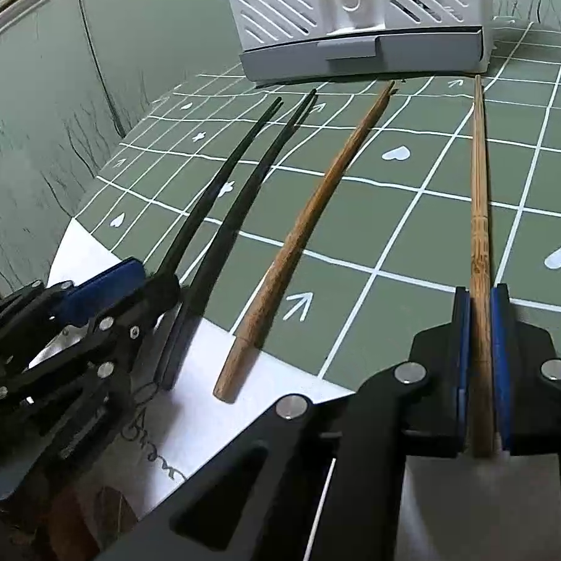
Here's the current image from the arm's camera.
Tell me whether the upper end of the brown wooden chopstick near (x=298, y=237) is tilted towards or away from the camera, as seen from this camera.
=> away
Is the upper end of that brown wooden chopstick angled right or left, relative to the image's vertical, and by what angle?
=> 28 degrees right
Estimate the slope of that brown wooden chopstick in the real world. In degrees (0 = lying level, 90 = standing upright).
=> 1 degree
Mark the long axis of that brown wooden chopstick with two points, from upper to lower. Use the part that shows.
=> (x=394, y=82) and (x=223, y=401)
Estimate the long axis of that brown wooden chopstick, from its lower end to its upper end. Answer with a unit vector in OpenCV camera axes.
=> x=0.42, y=-0.79, z=0.44
